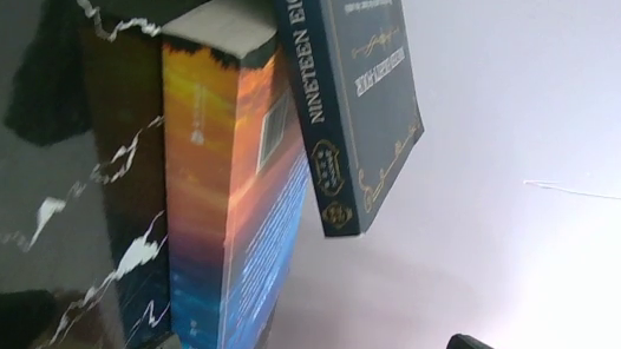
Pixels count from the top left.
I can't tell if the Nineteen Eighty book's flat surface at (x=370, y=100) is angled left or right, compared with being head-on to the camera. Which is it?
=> right
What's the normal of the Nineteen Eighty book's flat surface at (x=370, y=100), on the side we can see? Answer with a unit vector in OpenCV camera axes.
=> [0.92, -0.11, -0.39]
